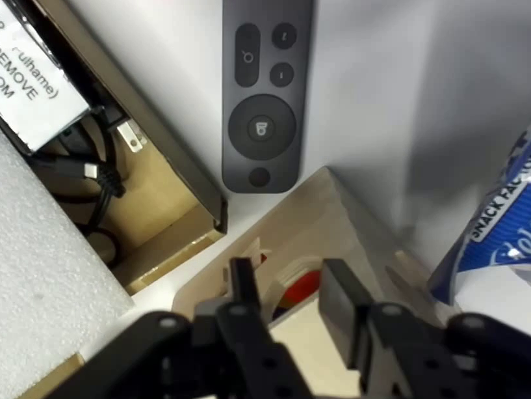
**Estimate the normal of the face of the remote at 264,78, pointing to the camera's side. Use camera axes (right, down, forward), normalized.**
[0.05, 0.44, -0.89]

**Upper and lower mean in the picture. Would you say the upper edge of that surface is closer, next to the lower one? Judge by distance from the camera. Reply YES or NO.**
YES

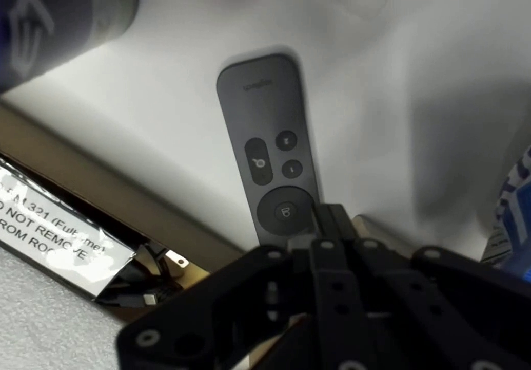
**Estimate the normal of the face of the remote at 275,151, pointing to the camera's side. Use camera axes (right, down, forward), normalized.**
[0.09, 0.47, -0.88]

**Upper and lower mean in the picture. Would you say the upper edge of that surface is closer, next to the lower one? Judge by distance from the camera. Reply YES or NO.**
YES

